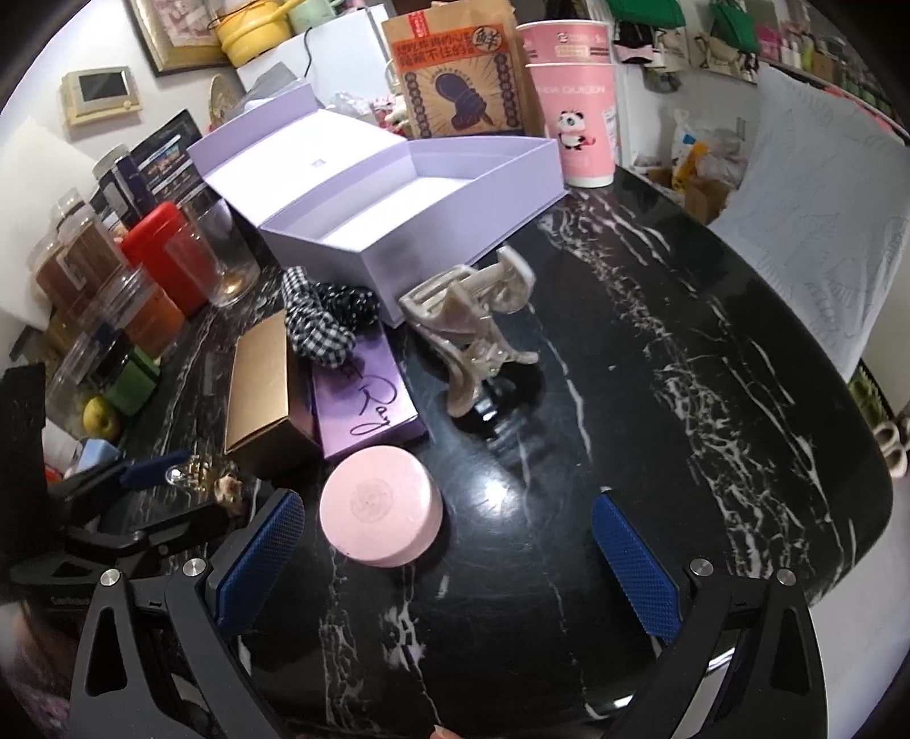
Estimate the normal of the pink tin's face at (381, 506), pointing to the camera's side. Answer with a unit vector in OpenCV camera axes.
(-0.24, -0.61, -0.76)
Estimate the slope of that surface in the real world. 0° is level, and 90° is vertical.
1°.
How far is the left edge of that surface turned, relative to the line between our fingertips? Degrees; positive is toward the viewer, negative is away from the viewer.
-15
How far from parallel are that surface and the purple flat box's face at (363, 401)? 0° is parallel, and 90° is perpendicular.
1°.
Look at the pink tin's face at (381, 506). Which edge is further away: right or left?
Left.
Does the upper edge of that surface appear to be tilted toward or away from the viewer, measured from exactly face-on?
Away.
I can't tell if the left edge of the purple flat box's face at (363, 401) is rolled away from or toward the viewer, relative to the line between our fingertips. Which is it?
Away.
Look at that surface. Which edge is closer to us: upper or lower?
Lower.
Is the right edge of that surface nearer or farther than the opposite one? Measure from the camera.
Nearer.
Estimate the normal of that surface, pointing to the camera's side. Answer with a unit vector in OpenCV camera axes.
(-0.24, -0.62, -0.75)
